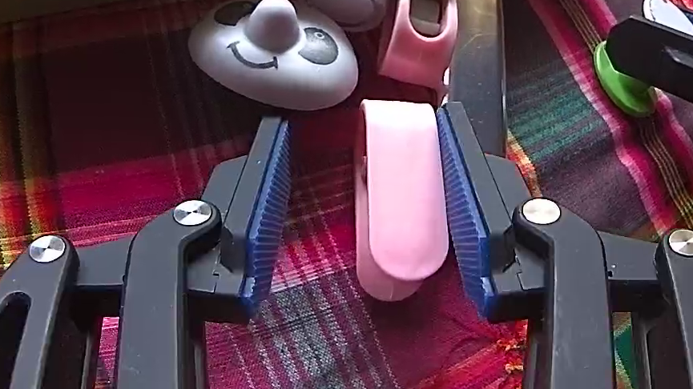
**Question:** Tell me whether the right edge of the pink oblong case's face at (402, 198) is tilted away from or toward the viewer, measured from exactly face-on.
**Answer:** Away

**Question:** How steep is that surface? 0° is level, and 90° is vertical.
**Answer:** 3 degrees

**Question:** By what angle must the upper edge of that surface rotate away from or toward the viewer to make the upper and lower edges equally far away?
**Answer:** Turn it 18 degrees toward the viewer

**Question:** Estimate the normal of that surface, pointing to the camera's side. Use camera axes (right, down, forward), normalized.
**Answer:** (0.20, -0.30, -0.93)

